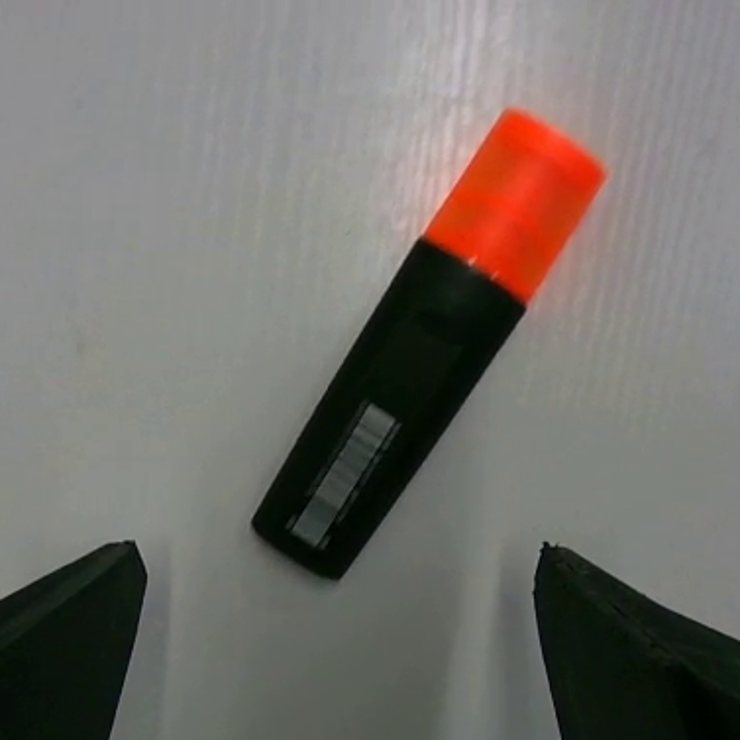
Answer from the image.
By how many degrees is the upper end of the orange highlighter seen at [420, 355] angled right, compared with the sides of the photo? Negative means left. 33
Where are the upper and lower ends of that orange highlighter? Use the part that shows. [563, 134] and [290, 557]
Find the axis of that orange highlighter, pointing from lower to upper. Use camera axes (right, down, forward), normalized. [0.54, -0.84, -0.02]
